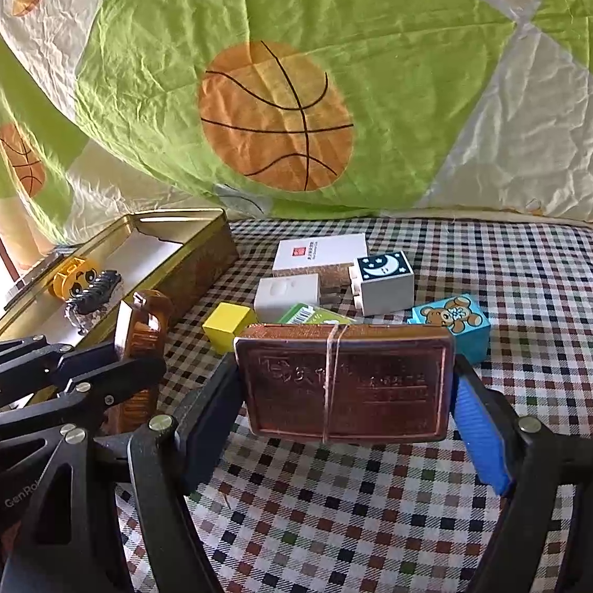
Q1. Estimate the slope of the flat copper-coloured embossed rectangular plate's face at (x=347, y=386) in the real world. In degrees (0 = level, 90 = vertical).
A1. 60°

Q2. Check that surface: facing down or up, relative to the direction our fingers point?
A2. up

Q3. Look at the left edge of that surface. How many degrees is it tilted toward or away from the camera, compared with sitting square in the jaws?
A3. away by 6°

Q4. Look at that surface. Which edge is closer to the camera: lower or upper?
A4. upper

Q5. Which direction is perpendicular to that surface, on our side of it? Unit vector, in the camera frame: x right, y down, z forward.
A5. [-0.25, 0.17, -0.95]

